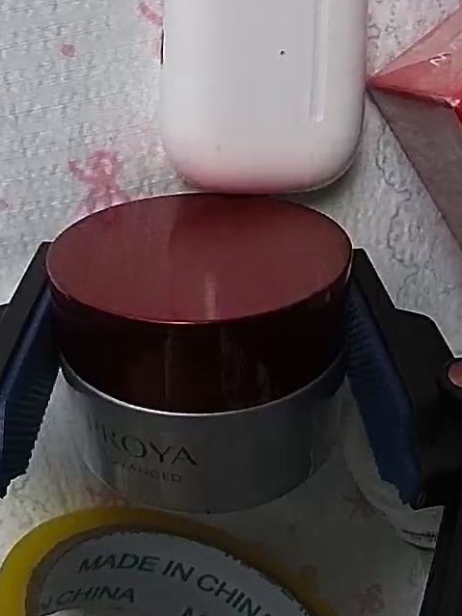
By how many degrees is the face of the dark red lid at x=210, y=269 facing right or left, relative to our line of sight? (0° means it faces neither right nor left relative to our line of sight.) 2° left
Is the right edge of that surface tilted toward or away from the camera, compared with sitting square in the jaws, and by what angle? 2° toward the camera
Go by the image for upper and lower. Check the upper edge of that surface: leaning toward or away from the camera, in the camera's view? away from the camera
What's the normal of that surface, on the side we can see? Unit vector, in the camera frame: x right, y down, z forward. [0.00, -0.85, -0.53]
